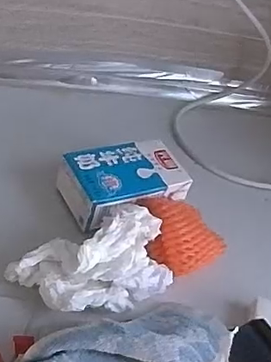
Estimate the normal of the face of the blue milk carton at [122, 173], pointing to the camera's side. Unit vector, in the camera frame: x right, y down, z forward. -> x=0.25, y=-0.72, z=-0.65
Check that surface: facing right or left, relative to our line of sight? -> right
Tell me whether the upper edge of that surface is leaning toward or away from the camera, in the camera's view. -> away
